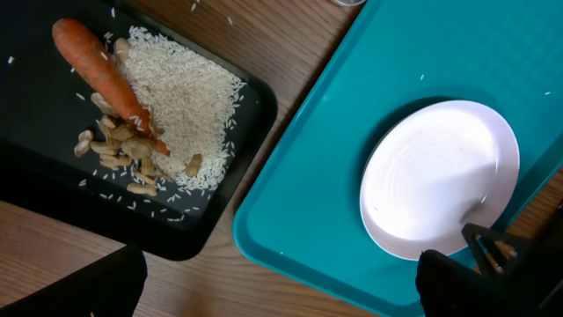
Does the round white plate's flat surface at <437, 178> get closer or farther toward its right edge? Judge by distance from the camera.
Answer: farther
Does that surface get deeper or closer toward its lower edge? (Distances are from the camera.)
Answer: deeper
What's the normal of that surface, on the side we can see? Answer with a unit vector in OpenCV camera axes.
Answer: (0.15, 0.31, -0.94)
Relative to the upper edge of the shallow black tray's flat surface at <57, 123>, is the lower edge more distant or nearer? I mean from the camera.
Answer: more distant
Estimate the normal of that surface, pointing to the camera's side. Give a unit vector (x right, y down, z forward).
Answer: (0.13, 0.31, -0.94)
